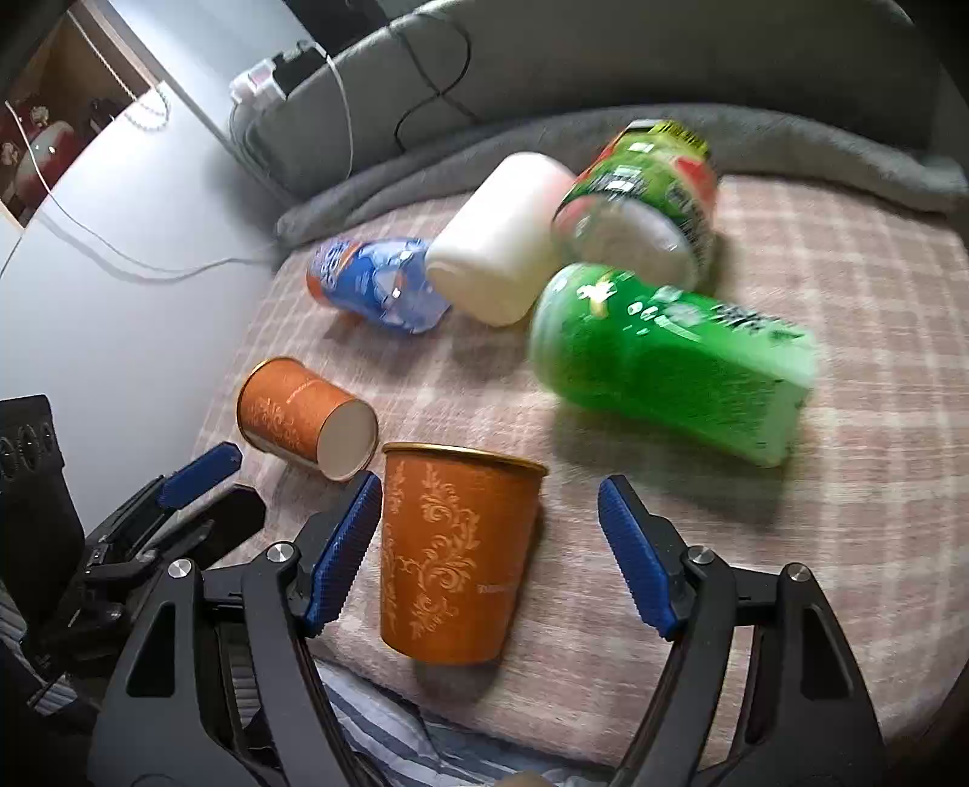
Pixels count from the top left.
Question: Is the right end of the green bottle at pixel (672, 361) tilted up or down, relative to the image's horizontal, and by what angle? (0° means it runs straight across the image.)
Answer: down by 20 degrees

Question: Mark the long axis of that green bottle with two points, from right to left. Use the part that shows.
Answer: (803, 413) and (534, 316)

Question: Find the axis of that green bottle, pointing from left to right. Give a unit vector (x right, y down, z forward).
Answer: (0.79, 0.35, -0.50)

